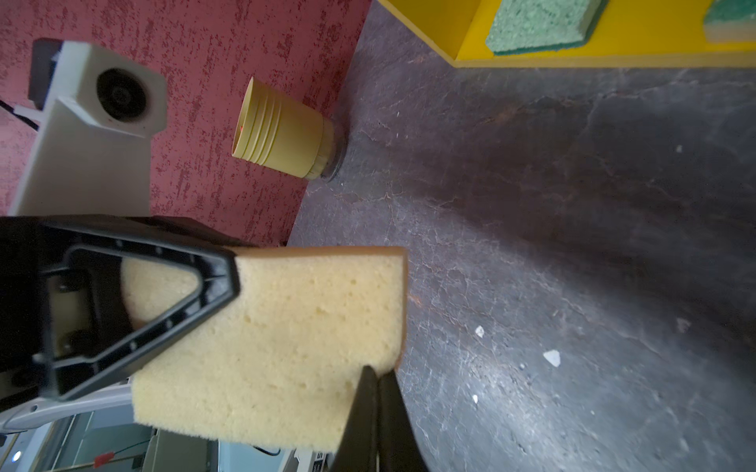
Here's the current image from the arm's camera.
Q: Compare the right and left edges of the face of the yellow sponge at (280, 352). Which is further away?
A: left
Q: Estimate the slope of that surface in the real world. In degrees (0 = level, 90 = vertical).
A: 47°
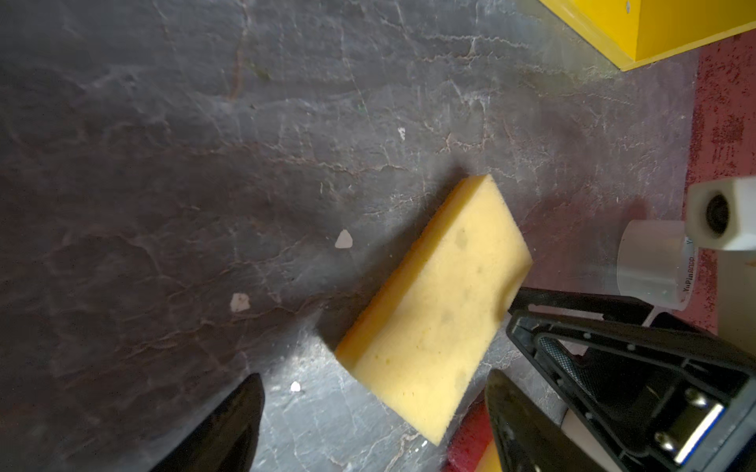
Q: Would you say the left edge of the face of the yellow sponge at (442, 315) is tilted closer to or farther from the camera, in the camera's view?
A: closer
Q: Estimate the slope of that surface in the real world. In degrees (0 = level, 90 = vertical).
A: 1°
